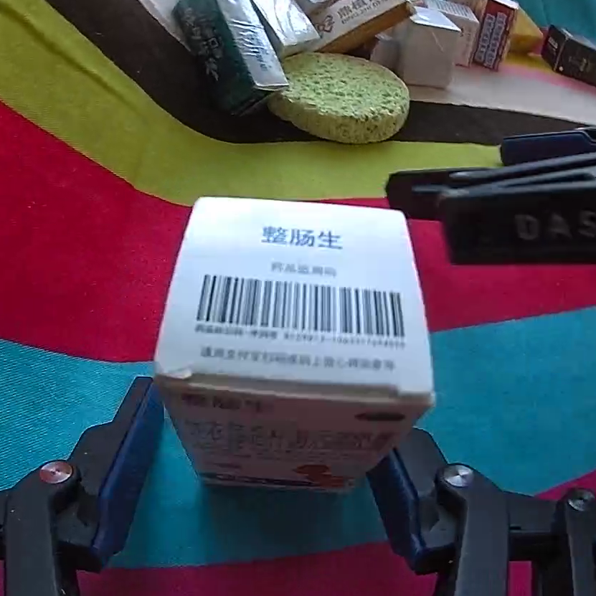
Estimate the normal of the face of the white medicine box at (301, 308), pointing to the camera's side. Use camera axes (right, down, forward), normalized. (0.09, -0.51, -0.86)
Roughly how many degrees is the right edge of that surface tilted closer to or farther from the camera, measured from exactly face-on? farther from the camera by 7 deg
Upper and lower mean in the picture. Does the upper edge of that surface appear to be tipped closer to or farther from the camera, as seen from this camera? farther from the camera
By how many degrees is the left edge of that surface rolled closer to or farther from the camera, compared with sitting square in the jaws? 0 deg
